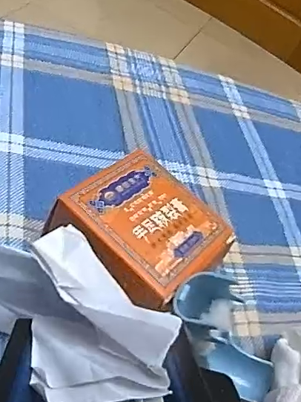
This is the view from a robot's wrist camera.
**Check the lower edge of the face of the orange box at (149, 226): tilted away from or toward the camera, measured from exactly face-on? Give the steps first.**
Normal (right, down, forward): (0.34, -0.63, -0.69)
Result: Toward the camera

